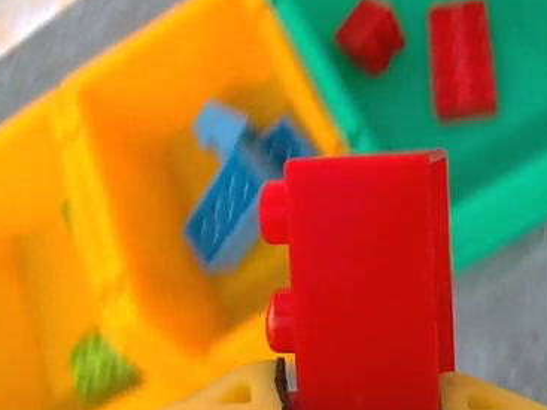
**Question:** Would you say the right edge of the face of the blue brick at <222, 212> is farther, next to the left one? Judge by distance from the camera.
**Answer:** No.

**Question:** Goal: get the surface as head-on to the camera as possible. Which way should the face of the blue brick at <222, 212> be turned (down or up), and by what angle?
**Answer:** Turn it 3 degrees up.

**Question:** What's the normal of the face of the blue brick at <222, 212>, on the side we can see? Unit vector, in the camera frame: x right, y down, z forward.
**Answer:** x=-0.59, y=0.03, z=-0.81

